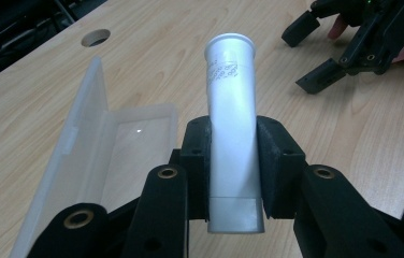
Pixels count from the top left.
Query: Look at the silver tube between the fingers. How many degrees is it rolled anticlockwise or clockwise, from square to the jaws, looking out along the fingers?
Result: Anticlockwise by 1°
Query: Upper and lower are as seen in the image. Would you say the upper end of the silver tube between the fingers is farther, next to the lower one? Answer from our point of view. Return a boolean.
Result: True
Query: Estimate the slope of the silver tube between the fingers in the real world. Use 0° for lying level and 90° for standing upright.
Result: 15°
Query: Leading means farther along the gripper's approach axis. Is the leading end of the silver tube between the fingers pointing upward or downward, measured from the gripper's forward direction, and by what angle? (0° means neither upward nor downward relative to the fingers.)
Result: Upward by 52°
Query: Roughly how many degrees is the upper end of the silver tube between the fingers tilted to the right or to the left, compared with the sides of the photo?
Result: To the left by 3°
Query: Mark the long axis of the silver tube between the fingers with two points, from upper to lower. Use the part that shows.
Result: (227, 33) and (239, 233)
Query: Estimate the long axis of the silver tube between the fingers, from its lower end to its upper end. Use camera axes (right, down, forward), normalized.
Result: (-0.01, -0.93, 0.36)
